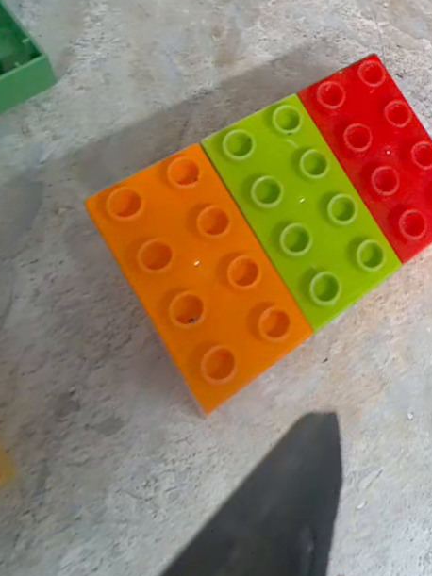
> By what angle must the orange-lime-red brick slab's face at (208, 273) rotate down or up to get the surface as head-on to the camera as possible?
Turn it 12 deg down
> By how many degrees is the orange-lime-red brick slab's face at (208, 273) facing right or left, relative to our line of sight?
0 deg
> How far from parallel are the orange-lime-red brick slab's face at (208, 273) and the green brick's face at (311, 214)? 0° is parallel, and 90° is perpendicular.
1 deg
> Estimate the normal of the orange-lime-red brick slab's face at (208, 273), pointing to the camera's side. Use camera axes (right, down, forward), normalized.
x=0.00, y=-0.18, z=-0.98
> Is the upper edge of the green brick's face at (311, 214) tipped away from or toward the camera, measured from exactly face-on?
Away from the camera
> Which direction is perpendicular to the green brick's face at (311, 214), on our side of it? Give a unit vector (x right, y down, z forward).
x=0.00, y=-0.16, z=-0.99
